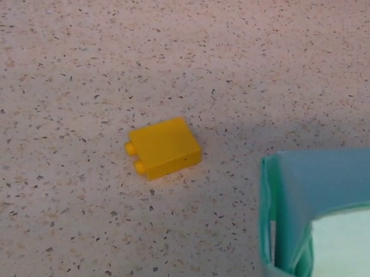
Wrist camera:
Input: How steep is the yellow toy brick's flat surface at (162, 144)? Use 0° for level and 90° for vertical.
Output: 2°.
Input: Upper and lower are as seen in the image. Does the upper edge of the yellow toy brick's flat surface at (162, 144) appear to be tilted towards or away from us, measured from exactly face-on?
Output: Away from us.
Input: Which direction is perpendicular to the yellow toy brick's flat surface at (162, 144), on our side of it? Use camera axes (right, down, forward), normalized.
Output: x=-0.01, y=-0.59, z=-0.81
